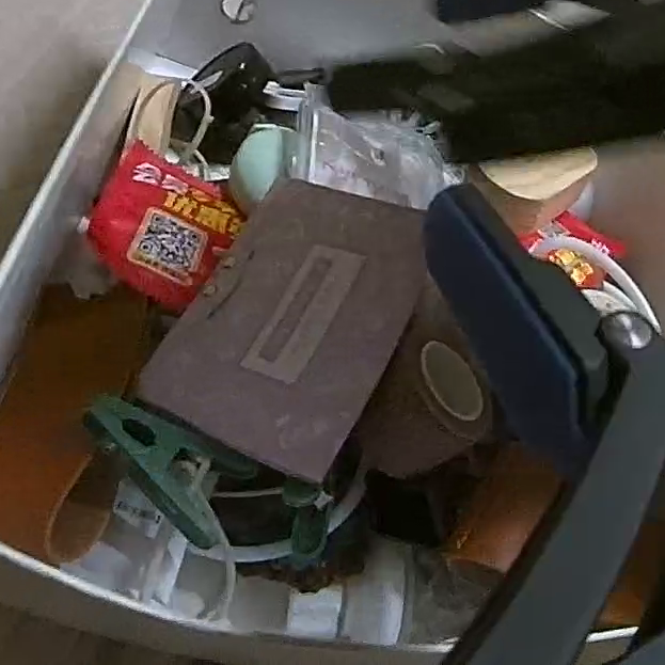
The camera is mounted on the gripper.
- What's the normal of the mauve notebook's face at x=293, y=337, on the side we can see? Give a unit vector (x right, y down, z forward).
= [-0.09, -0.45, -0.89]
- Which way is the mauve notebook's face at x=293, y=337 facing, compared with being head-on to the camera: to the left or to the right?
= to the left
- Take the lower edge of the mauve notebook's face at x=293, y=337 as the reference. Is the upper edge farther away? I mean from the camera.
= yes
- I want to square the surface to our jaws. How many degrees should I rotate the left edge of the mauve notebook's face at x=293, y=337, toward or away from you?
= turn it toward me by 17°
